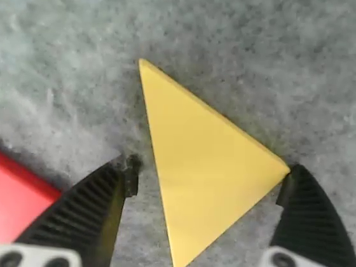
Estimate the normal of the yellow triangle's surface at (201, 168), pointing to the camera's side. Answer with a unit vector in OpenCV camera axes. [0.04, 0.46, -0.89]
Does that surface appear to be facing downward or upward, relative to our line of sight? Downward
